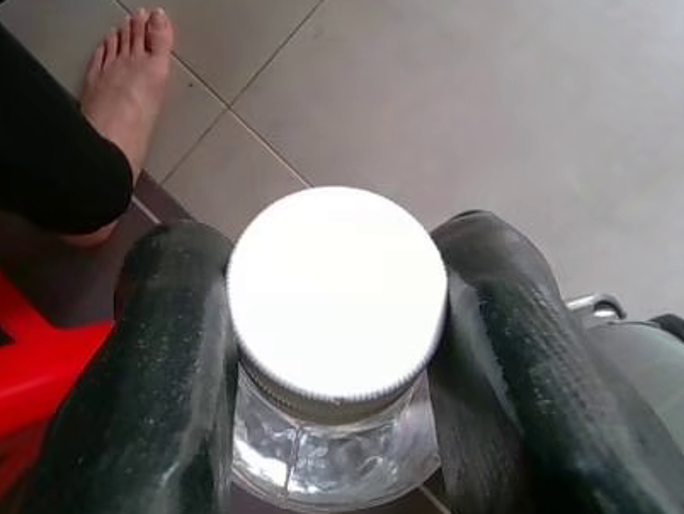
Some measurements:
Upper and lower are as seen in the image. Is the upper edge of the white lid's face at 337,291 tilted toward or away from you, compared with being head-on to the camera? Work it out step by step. Normal (right, down, forward): x=0.07, y=-0.44, z=-0.89
Result: Away
